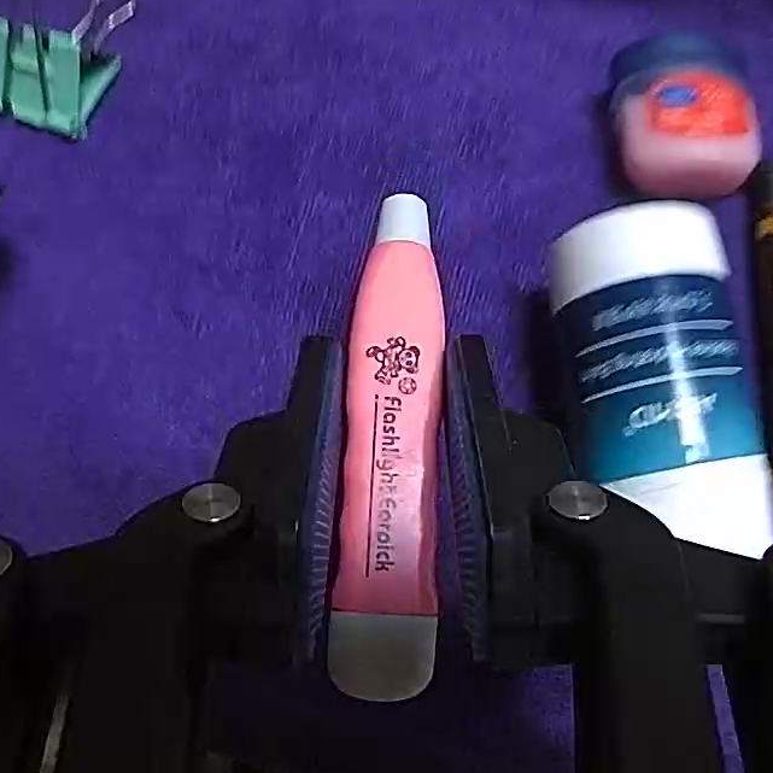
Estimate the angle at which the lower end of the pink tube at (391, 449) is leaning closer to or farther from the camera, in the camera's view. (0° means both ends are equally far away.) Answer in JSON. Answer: {"direction": "closer", "degrees": 14}
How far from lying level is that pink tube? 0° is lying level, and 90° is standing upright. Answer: 2 deg
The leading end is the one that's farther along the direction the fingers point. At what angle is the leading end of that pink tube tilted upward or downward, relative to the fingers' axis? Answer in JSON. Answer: {"direction": "up", "degrees": 41}
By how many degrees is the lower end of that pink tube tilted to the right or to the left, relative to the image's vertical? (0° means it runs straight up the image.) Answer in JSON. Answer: {"direction": "left", "degrees": 3}
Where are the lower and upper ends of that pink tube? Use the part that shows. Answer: (377, 701) and (404, 194)
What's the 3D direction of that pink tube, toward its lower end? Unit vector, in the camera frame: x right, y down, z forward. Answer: (-0.05, 0.95, -0.30)
